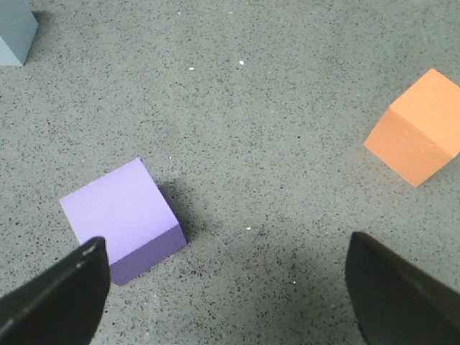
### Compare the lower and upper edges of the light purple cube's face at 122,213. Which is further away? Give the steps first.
Normal (right, down, forward): x=0.03, y=-0.40, z=-0.92
Result: The upper edge.

